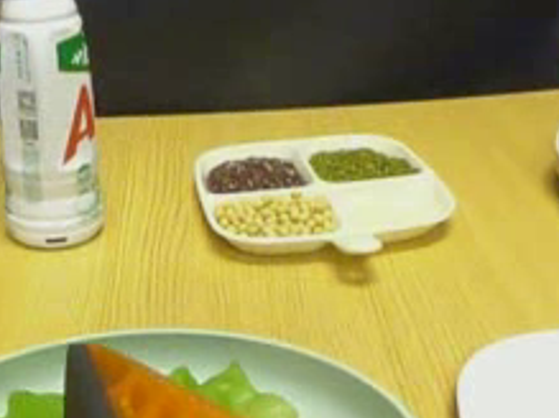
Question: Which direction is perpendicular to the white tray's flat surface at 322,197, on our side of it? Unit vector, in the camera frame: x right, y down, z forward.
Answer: [0.02, -0.87, -0.49]

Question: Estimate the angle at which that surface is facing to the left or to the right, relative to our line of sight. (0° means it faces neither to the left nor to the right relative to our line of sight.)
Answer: right by 4°

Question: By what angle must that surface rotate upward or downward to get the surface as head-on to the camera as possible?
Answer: turn it down by 62°

